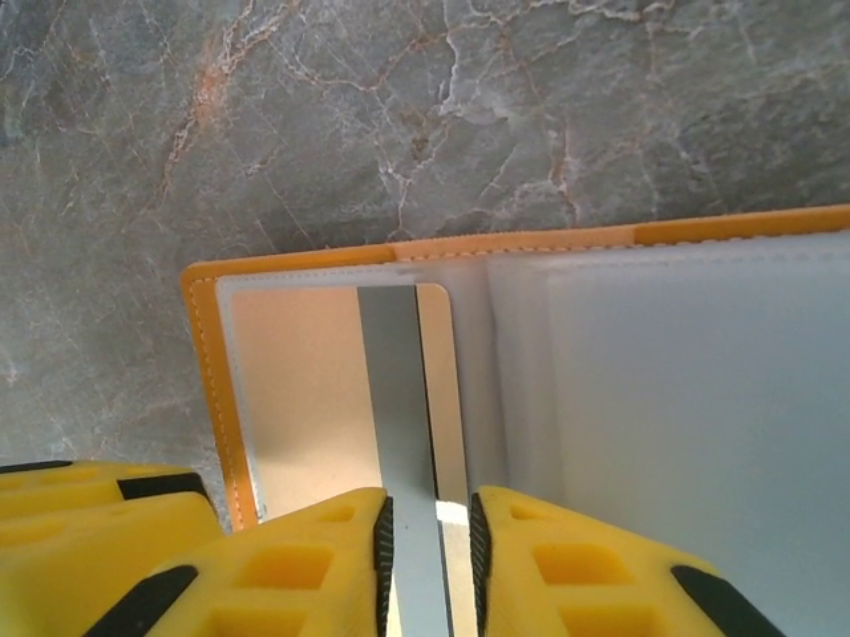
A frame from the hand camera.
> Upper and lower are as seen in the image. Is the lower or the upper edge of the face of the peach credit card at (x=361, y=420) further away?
lower
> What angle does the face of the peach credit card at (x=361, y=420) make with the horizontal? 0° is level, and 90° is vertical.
1 degree
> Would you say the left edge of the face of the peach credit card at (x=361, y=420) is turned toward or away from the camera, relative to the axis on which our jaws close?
away
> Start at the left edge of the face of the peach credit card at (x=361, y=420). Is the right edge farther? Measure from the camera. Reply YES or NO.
NO
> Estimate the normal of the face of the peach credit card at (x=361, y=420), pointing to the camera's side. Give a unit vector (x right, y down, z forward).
(-0.50, 0.21, -0.84)
